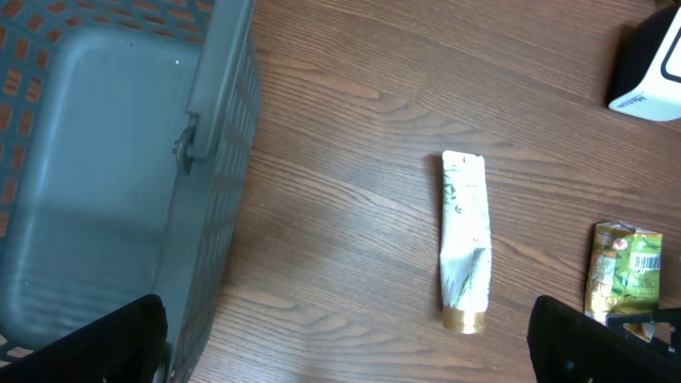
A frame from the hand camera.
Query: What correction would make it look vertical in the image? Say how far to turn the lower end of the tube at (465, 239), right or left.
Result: Turn it 1 degree left
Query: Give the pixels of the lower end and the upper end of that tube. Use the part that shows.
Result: (466, 333) and (464, 150)
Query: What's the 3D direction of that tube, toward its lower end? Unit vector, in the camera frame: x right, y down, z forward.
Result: x=-0.02, y=1.00, z=-0.09
